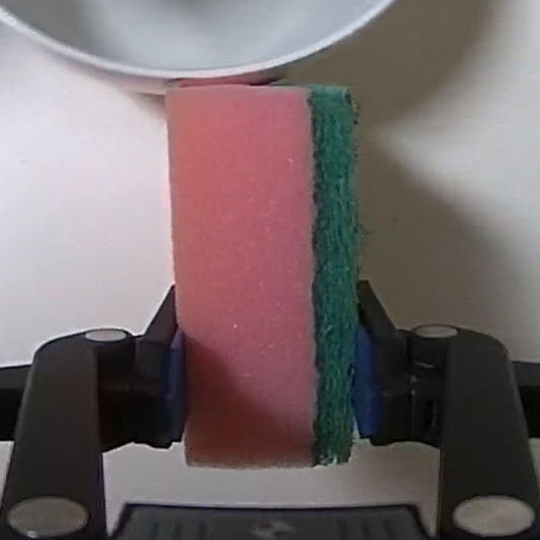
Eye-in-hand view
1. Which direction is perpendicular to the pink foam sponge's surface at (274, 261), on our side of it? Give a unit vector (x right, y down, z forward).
[0.02, 0.16, -0.99]
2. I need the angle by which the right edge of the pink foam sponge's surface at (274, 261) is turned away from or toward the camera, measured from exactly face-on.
Away from the camera by 1 deg.
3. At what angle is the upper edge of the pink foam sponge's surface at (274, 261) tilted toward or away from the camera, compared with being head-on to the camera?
Toward the camera by 9 deg.
